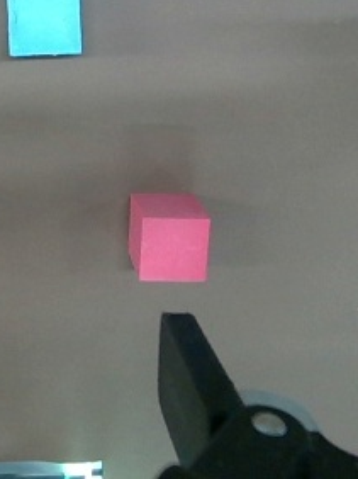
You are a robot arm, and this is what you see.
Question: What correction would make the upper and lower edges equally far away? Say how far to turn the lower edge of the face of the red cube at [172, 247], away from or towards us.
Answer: turn it 25° towards us

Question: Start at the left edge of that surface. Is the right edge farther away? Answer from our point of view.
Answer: yes

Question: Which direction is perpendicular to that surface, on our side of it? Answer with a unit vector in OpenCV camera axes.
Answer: [0.20, 0.41, -0.89]

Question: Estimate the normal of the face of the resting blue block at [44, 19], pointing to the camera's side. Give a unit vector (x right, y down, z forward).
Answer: [0.24, 0.40, -0.88]

